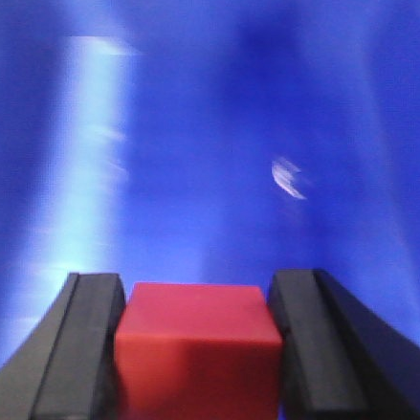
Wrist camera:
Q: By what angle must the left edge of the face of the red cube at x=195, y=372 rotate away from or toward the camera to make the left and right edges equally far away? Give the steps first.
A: Normal (right, down, forward): [0.02, 0.29, -0.96]
Result: 0°
